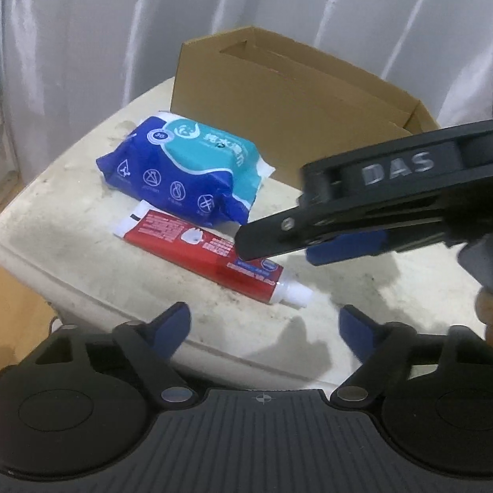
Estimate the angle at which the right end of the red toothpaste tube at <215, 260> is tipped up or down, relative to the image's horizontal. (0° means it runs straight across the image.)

26 degrees down

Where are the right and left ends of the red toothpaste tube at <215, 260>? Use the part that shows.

<307, 304> and <124, 213>

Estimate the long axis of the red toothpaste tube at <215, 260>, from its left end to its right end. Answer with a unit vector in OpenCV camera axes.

x=0.90, y=0.43, z=-0.06

